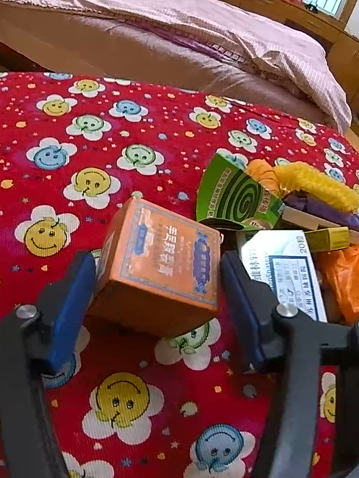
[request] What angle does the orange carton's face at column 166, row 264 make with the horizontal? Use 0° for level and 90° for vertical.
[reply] 11 degrees.
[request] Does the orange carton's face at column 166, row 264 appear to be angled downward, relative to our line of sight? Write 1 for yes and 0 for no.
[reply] 0
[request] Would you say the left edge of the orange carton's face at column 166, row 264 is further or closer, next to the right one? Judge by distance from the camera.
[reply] Closer.
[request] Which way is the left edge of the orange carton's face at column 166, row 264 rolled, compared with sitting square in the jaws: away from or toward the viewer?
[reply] Toward the viewer.
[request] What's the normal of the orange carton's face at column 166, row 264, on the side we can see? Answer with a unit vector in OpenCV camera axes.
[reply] [0.44, -0.45, -0.78]
